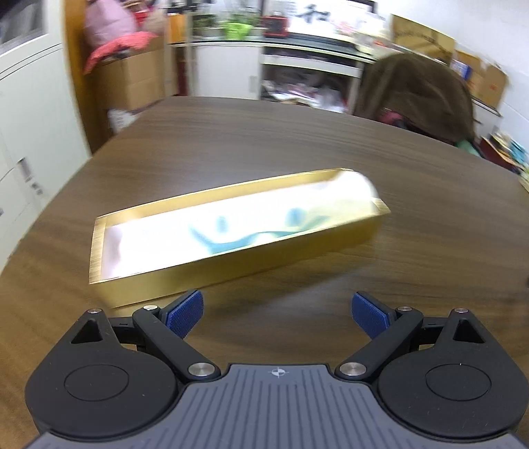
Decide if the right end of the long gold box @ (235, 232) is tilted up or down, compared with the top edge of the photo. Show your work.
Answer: Ends: right (387, 199); left (85, 268)
Result: Up
